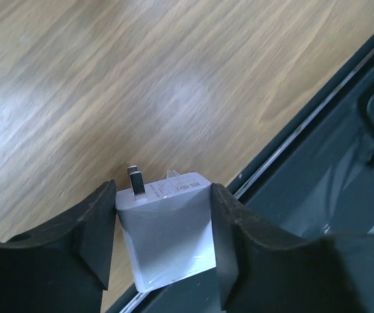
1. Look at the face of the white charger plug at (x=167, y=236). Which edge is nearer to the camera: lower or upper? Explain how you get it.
Normal (right, down, forward): [0.33, 0.24, -0.91]
Result: the upper edge
